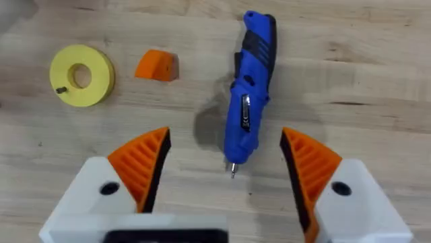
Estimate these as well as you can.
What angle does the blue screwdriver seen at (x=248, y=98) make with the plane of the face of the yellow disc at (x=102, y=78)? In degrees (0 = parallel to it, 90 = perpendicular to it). 4°
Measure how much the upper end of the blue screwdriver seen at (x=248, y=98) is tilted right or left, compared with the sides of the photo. Right by 12°
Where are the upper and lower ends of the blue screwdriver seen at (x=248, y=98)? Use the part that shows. (x=265, y=12) and (x=231, y=177)
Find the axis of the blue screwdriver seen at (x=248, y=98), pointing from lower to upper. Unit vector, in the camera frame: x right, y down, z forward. (0.20, -0.98, -0.08)
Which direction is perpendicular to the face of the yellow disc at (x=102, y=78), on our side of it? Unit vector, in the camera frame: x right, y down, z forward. (-0.06, 0.14, -0.99)
